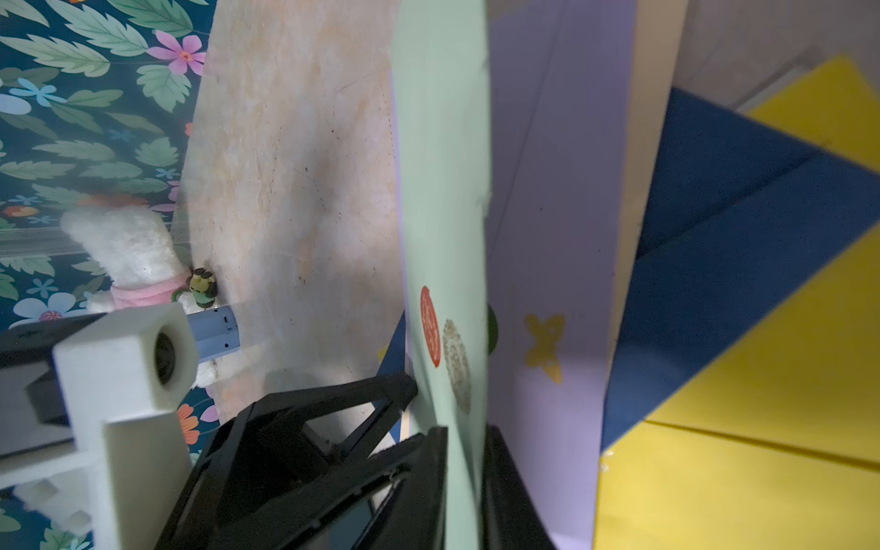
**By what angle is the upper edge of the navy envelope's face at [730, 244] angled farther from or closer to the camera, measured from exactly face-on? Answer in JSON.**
{"direction": "closer", "degrees": 4}

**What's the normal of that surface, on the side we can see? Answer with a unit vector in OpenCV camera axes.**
(-0.70, 0.14, -0.70)

